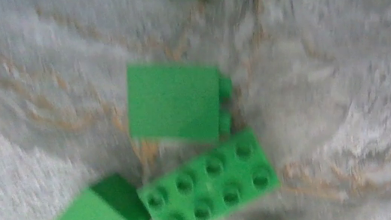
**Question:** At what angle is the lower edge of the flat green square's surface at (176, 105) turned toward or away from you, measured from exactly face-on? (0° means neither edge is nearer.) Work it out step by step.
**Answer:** Normal (right, down, forward): (-0.15, 0.01, -0.99)
Result: 0 deg.

